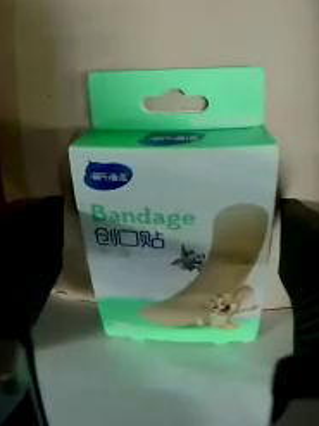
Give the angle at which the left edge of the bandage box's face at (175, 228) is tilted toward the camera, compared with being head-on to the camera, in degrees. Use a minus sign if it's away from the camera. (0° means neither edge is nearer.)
-3
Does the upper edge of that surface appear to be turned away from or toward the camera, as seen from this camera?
toward
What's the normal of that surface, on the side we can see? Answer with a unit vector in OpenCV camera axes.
[-0.10, 0.57, -0.82]
